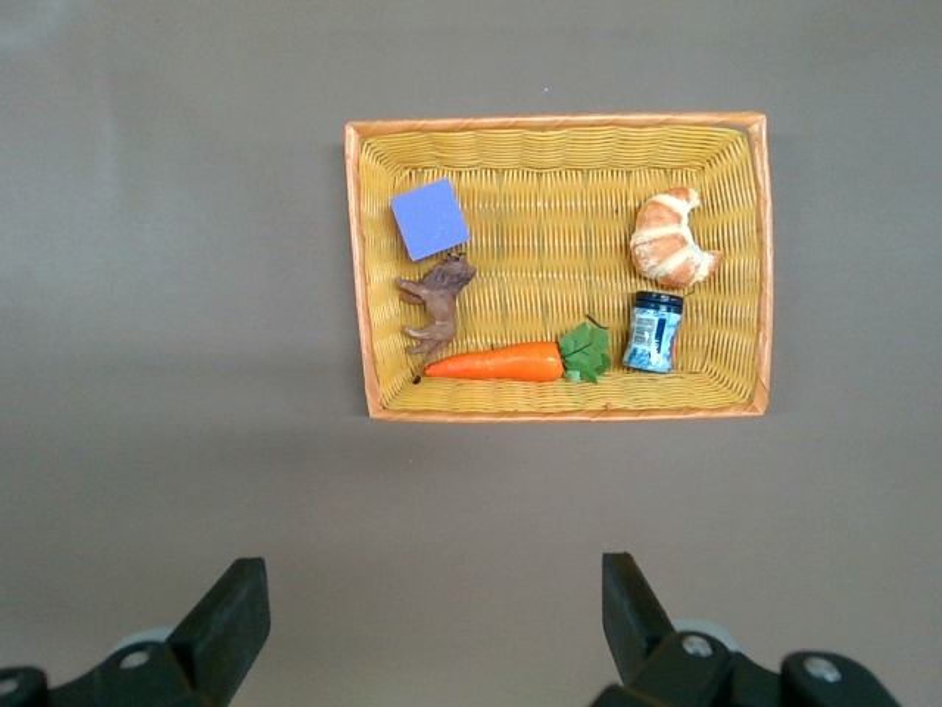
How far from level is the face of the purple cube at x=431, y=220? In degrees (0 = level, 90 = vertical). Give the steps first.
Normal (right, down, forward): x=0.05, y=0.14, z=-0.99
Up: x=-0.03, y=0.10, z=-0.99
Result: 5 degrees
